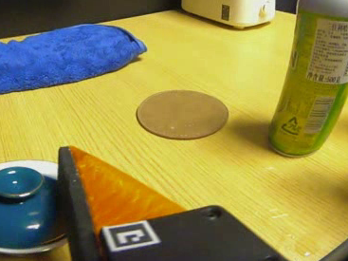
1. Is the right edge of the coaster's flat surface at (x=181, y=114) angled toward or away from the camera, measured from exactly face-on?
away
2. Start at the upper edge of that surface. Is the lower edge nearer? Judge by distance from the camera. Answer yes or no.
yes
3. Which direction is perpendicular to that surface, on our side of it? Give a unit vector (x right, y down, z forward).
x=0.11, y=-0.78, z=-0.61
